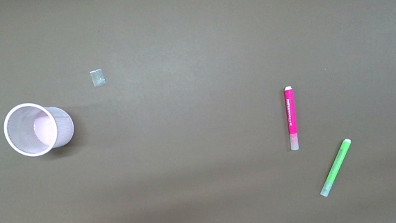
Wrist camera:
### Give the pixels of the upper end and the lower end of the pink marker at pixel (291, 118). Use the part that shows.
(288, 86) and (295, 150)

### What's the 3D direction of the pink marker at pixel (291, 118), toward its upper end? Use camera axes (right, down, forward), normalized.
(-0.20, -0.98, -0.05)

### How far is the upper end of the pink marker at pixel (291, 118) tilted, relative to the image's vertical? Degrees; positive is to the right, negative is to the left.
-7

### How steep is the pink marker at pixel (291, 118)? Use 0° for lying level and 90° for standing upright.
1°

